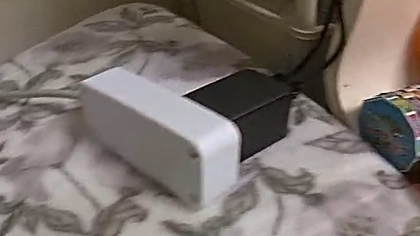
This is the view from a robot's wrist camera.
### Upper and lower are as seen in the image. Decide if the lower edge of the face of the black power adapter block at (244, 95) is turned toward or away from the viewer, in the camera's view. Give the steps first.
Normal (right, down, forward): [0.01, -0.81, -0.59]
Result: Toward

